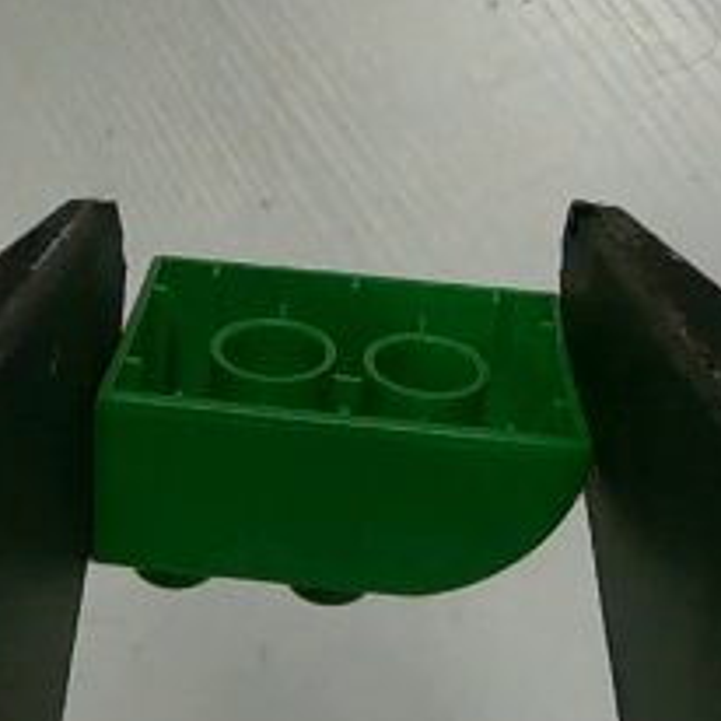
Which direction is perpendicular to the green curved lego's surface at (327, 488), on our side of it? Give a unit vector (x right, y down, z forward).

[-0.04, 0.58, -0.81]

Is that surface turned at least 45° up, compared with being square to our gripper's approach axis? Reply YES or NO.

NO

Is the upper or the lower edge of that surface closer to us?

upper

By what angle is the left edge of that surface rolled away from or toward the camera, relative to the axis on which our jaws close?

2° away

